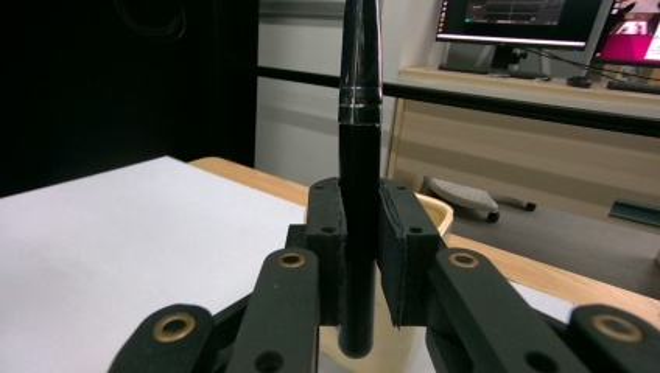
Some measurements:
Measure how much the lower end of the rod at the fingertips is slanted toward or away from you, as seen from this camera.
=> 9° away
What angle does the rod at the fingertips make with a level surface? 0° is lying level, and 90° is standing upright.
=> 75°
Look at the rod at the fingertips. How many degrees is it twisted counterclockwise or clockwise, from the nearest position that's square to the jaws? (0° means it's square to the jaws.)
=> 1° CCW
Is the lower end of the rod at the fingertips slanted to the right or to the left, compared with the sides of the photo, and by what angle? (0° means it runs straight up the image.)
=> 0°
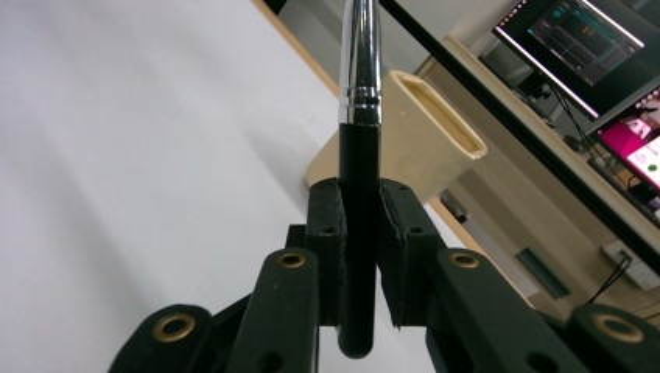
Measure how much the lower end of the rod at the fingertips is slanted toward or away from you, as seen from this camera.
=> 1° away
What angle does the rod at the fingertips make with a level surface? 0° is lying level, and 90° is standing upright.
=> 41°
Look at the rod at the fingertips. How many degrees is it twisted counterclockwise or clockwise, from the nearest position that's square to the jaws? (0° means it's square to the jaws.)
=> 0°
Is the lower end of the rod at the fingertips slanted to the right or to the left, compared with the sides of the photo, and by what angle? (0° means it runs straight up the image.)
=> 1° left
